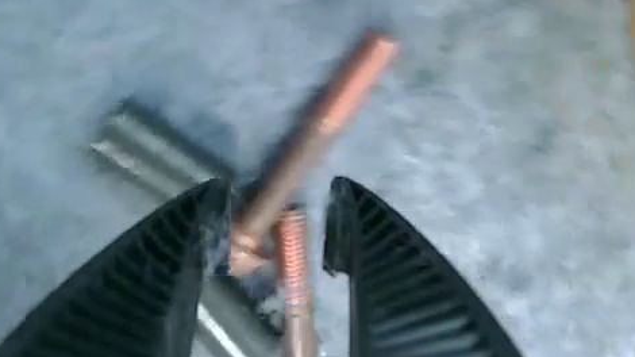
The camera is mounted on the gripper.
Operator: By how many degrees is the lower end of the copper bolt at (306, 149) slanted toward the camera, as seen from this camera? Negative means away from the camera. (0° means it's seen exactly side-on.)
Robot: -5
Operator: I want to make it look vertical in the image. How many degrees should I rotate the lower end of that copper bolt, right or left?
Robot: turn it 34° right
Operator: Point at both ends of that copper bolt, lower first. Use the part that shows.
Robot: (225, 267) and (385, 35)
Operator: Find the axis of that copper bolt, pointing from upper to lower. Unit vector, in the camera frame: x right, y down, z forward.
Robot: [-0.57, 0.81, 0.12]
